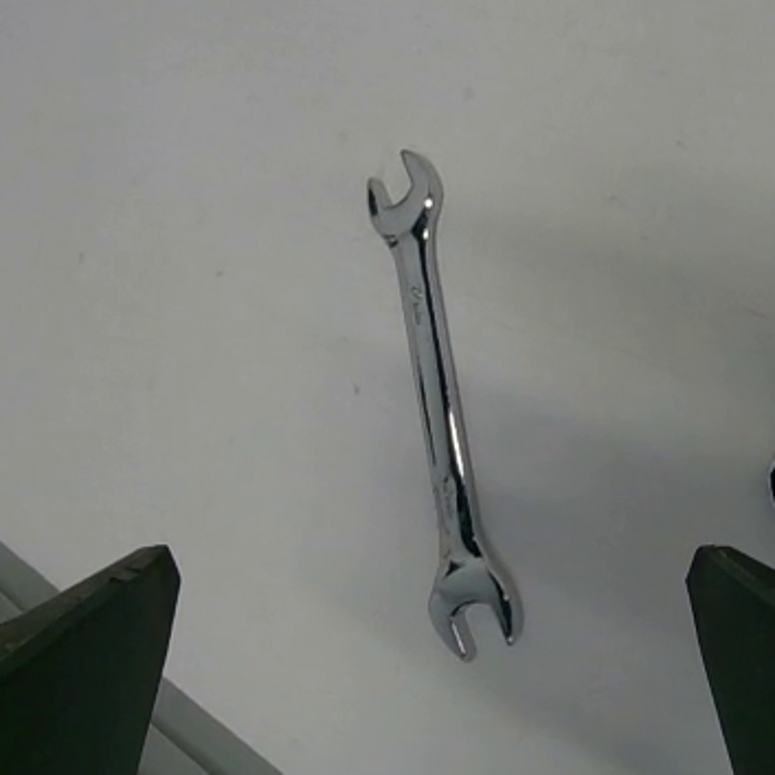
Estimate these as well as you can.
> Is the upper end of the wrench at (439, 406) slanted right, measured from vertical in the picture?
no
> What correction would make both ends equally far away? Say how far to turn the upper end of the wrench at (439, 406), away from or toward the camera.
turn it toward the camera by 5°
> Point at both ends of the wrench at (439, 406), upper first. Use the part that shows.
(399, 151) and (478, 658)
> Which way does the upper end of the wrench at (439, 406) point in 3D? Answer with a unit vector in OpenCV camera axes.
[-0.15, -0.98, 0.11]
